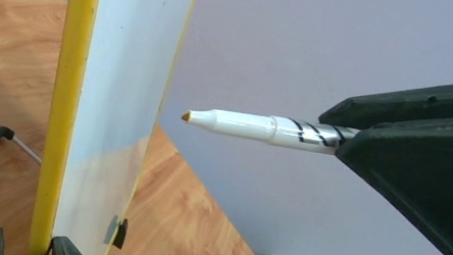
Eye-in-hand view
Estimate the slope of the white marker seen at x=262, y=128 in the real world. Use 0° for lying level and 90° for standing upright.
33 degrees
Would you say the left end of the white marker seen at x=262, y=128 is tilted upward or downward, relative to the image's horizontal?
Up
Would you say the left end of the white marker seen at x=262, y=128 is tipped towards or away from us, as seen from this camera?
Towards
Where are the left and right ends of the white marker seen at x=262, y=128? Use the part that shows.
x=182, y=114 and x=354, y=144
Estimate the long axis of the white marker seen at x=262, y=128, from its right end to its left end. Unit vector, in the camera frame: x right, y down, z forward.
x=-0.90, y=-0.19, z=-0.40
